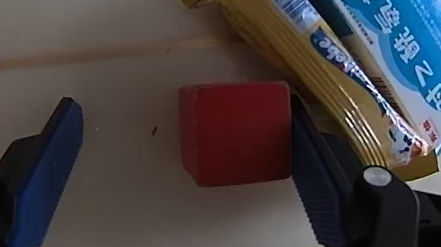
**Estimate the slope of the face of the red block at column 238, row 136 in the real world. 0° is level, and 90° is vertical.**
3 degrees

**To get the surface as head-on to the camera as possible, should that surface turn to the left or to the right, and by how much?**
Turn it 12 degrees left

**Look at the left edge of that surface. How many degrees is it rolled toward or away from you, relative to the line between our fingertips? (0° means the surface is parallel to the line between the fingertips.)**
3 degrees toward

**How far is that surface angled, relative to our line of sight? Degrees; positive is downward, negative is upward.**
6

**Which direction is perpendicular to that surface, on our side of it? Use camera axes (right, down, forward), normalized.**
[0.16, 0.08, -0.98]

